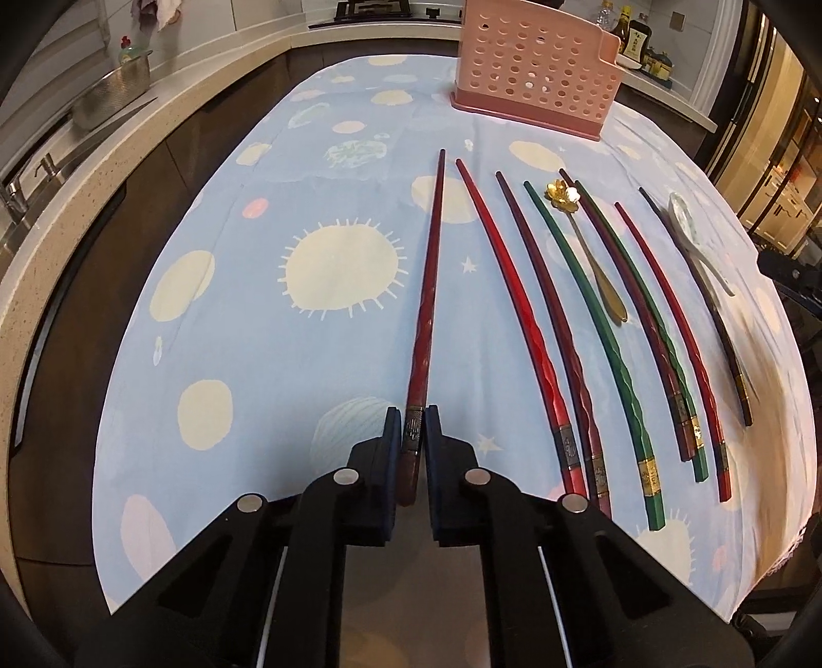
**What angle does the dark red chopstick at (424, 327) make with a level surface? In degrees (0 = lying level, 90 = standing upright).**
0°

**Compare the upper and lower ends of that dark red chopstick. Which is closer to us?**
lower

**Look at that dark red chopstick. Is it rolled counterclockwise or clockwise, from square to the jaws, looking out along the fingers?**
clockwise

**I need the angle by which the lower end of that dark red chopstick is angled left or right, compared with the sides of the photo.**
left by 6°

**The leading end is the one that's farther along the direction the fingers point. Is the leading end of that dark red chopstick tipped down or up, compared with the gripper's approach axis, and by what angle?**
up by 46°

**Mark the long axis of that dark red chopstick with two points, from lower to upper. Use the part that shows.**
(403, 505) and (442, 149)

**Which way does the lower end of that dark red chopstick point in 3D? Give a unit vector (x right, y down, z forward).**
[-0.11, 0.87, -0.47]

